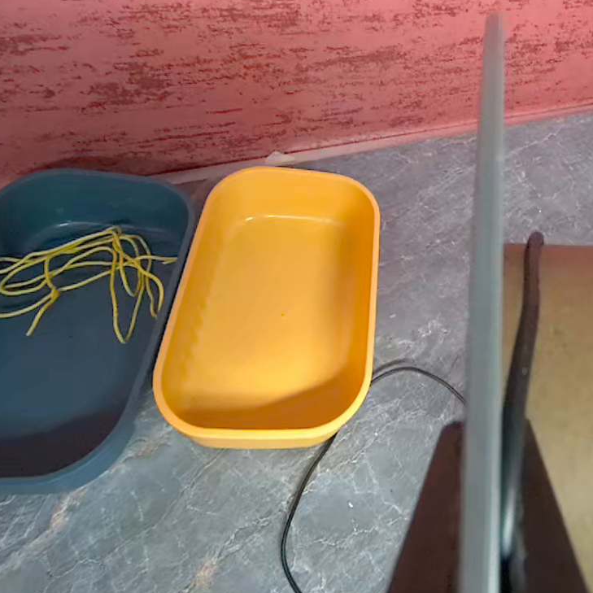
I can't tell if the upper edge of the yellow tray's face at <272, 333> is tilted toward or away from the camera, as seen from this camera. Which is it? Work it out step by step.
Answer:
Normal (right, down, forward): x=0.01, y=-0.48, z=-0.88
Result: away from the camera
